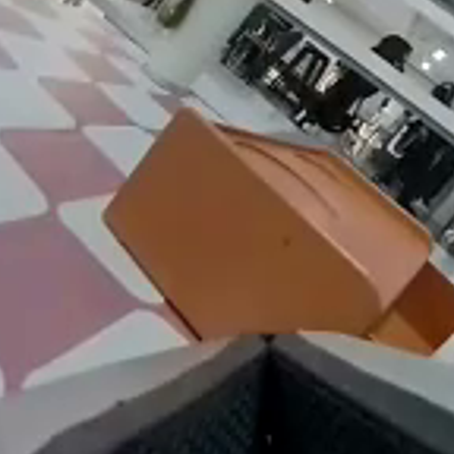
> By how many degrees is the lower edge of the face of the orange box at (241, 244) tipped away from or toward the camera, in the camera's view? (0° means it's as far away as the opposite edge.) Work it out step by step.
Normal (right, down, forward): [-0.47, 0.05, -0.88]
Result: 5° away from the camera
